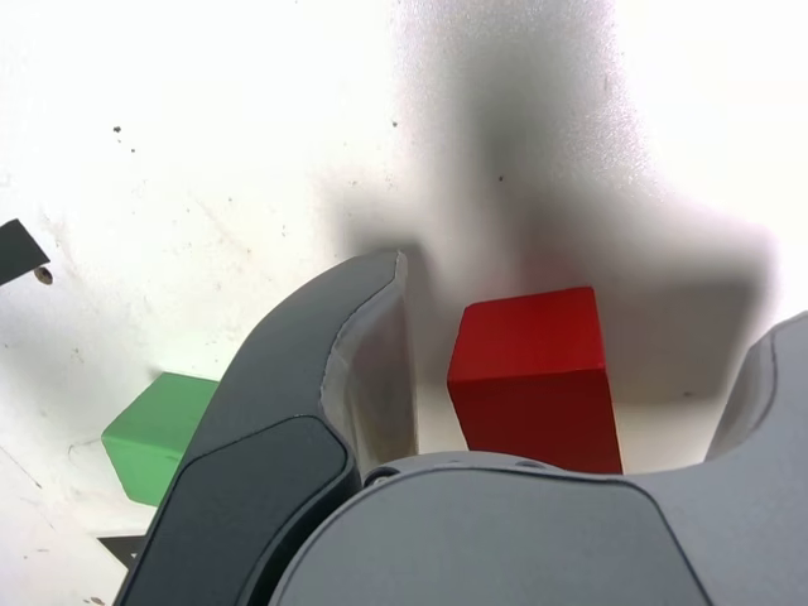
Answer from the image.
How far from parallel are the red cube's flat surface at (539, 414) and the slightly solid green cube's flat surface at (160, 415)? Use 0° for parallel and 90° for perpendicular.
87°
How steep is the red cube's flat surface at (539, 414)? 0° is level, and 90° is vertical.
5°
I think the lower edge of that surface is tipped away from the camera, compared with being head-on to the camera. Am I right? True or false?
true
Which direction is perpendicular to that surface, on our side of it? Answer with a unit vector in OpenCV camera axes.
(-0.19, 0.47, -0.86)
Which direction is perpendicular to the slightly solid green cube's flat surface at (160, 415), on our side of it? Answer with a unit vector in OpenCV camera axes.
(0.00, -0.85, -0.52)
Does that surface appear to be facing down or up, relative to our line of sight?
up
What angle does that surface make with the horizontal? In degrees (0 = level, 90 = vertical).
90°
